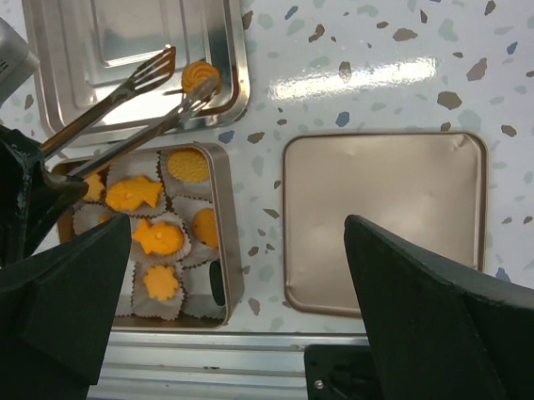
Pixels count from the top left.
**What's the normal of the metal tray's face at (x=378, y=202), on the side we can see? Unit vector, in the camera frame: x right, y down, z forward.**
(-0.18, 0.16, -0.97)

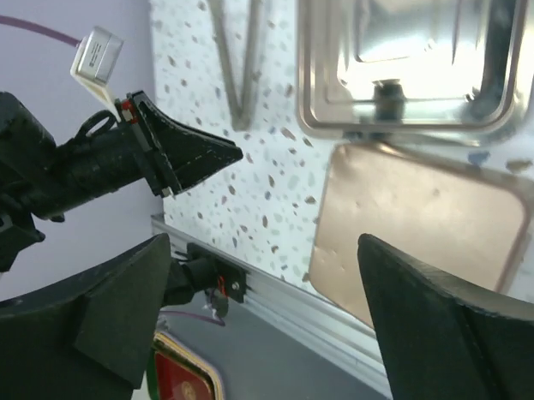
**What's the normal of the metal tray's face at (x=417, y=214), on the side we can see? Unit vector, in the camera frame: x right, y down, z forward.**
(-0.74, 0.14, -0.66)

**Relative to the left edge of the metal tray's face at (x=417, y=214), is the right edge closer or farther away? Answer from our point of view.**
closer

